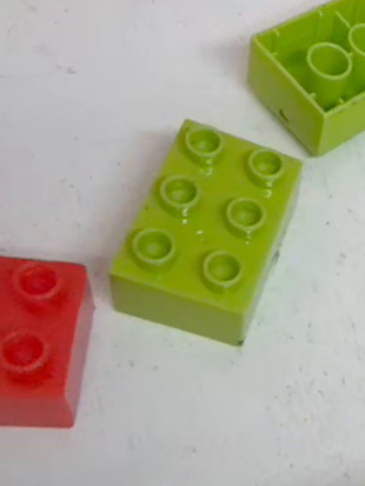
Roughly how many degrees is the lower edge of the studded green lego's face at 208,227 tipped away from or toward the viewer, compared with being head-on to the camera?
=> toward by 32°
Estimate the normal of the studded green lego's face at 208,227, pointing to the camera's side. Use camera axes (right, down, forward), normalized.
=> [-0.03, -0.52, -0.85]
